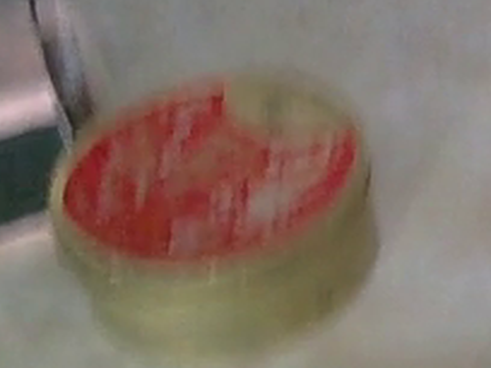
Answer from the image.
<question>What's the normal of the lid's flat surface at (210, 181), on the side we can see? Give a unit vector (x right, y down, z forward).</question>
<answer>x=-0.19, y=-0.74, z=-0.65</answer>
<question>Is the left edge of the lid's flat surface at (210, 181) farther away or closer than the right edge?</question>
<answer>farther away</answer>
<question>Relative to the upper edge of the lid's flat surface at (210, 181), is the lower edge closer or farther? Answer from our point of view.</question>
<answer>closer</answer>
